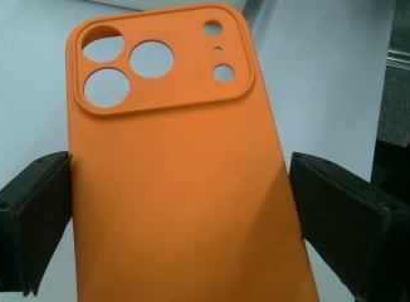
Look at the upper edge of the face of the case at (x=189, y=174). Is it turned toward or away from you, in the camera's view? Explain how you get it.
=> Normal (right, down, forward): (0.16, -0.25, -0.95)
Result: away from me
